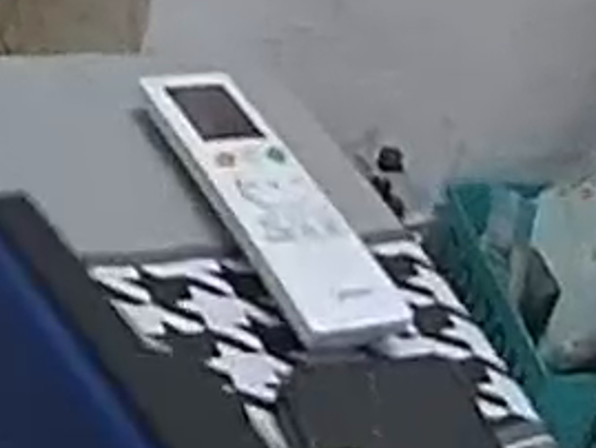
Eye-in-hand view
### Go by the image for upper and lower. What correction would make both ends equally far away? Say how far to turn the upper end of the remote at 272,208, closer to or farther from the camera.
Turn it 44° closer to the camera.

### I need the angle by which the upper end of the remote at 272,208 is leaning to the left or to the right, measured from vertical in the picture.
38° left.

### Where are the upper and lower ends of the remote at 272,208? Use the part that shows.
158,65 and 380,354

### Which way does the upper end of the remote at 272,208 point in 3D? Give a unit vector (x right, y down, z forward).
x=-0.49, y=-0.57, z=0.66

